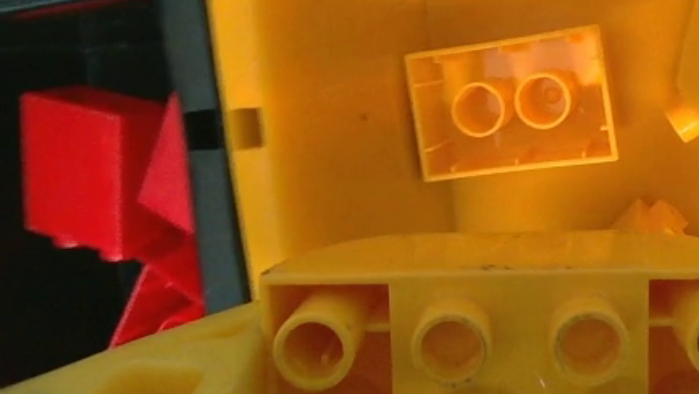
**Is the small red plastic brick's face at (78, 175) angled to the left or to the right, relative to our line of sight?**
left

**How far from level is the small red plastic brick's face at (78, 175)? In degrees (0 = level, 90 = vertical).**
5 deg

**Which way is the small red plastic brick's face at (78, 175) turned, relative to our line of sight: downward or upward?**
down

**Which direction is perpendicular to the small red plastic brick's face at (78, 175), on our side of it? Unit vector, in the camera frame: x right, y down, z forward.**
[-0.46, 0.27, -0.85]

